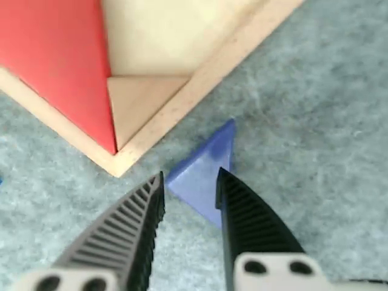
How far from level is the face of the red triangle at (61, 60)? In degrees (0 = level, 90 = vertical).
3°

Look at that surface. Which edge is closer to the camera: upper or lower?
the upper edge

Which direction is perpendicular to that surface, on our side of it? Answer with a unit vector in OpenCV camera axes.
x=0.05, y=0.49, z=-0.87

